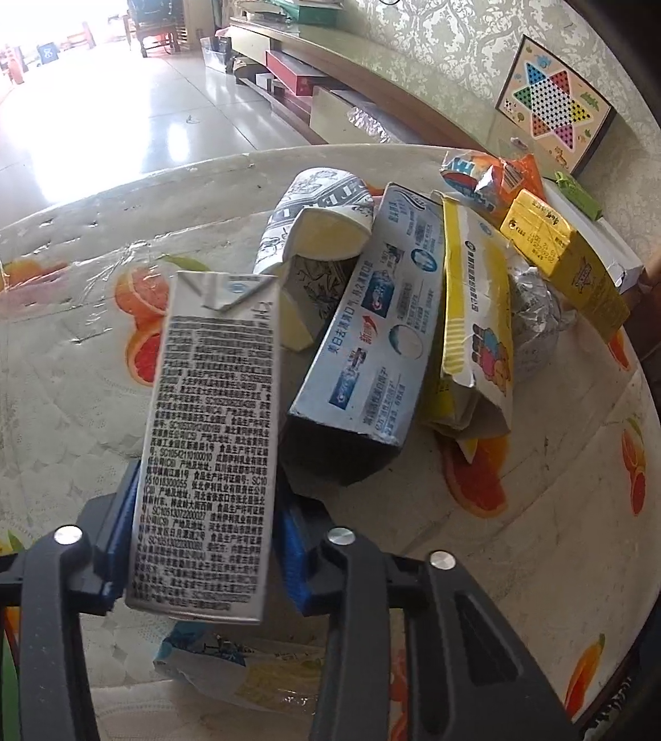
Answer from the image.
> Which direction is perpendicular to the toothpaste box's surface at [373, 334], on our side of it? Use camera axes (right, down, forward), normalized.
(0.25, -0.46, -0.85)
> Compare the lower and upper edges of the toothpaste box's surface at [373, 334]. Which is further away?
Upper.
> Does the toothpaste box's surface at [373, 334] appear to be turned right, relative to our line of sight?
Yes.
